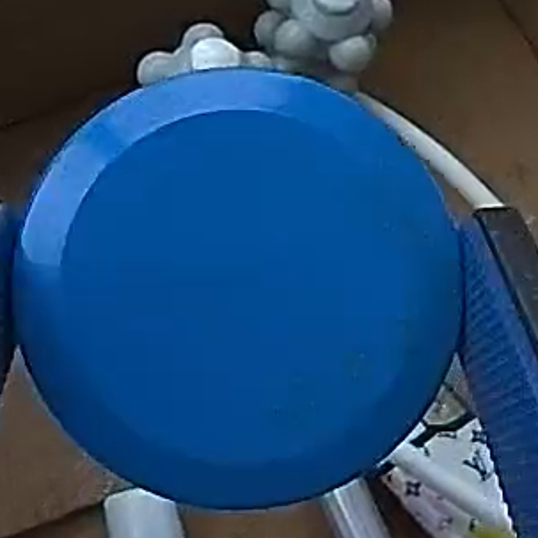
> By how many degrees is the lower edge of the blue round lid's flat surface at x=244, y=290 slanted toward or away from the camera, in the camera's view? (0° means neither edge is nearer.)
1 deg away
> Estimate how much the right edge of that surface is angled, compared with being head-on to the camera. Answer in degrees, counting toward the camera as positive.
-4
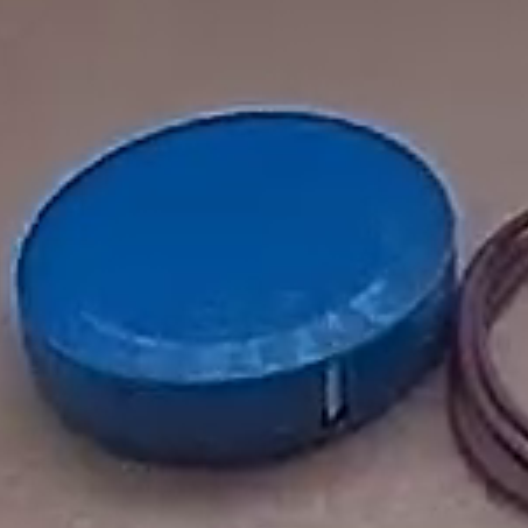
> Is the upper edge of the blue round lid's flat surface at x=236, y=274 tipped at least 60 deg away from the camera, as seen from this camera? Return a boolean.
false
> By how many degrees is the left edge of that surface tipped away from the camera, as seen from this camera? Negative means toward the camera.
7
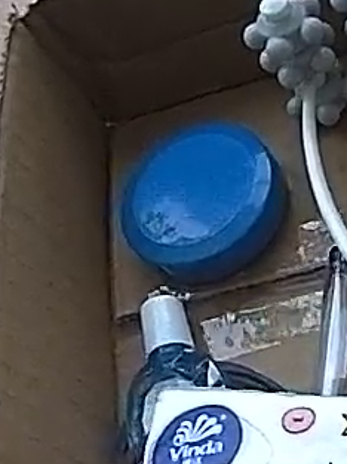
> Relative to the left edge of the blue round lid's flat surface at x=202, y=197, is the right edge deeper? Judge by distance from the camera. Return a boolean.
false
